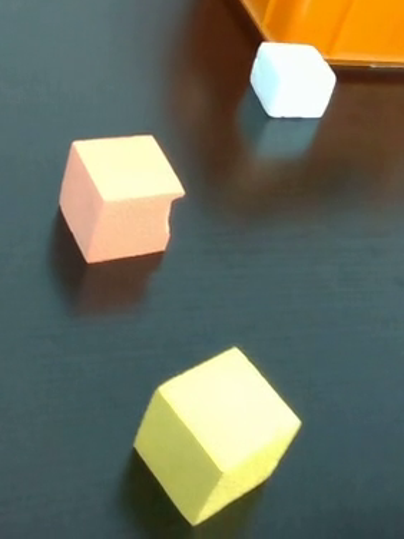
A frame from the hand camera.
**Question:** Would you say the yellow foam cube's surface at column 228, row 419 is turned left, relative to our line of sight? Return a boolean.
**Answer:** false

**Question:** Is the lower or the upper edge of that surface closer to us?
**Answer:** the lower edge

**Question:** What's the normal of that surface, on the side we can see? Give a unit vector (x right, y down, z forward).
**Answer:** x=0.25, y=-0.67, z=-0.70

